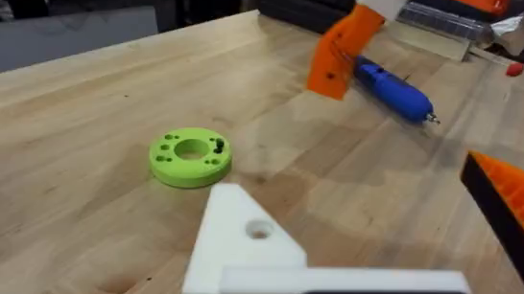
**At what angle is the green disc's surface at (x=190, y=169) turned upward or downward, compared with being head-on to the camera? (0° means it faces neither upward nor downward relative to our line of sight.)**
upward by 47°

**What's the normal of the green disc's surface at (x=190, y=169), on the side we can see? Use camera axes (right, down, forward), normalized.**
x=0.07, y=-0.77, z=-0.64

